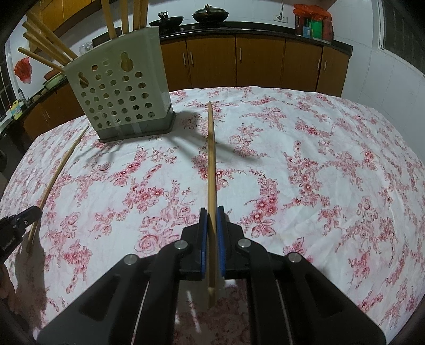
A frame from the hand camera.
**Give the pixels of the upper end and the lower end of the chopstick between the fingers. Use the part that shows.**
(210, 101) and (213, 307)

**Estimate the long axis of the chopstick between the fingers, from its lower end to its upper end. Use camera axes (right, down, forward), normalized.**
[-0.01, -0.76, 0.65]

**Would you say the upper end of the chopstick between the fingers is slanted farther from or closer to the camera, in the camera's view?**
Farther.

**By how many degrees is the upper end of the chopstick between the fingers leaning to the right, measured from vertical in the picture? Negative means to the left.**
-1

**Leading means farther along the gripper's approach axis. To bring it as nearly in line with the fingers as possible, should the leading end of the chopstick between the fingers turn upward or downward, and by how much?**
Turn it down by 35°.

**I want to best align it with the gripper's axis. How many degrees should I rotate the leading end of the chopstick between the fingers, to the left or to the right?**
Turn it right by 1°.

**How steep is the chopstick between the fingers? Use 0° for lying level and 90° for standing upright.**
0°.

